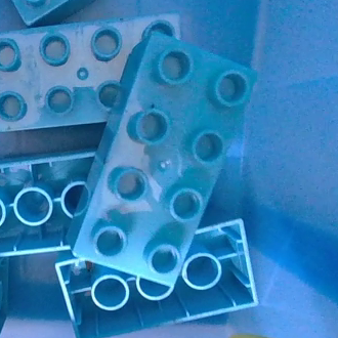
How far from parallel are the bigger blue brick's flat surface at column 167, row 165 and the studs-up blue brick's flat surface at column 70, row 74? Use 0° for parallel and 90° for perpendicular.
6°

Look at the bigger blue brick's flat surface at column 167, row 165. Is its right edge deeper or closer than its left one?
Deeper

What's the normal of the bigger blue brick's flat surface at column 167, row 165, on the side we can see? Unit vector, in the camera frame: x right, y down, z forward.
x=0.22, y=0.07, z=-0.97

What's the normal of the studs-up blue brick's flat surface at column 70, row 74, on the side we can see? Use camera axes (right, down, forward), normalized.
x=0.17, y=0.15, z=-0.97

